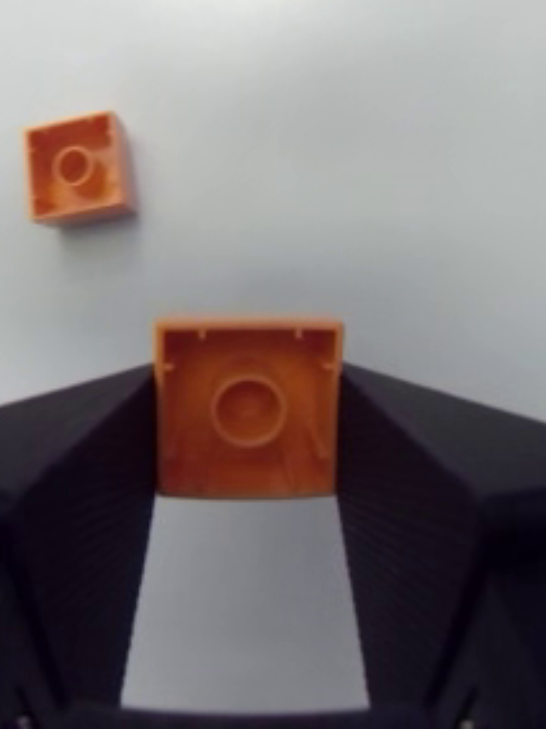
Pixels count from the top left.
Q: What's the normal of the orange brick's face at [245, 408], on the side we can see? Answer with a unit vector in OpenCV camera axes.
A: [0.07, 0.16, -0.98]
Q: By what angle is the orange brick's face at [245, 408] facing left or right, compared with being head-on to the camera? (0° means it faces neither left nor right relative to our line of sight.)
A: 1 deg right
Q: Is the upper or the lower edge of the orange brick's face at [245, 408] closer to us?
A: upper
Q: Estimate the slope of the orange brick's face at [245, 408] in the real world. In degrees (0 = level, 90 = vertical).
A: 5 deg
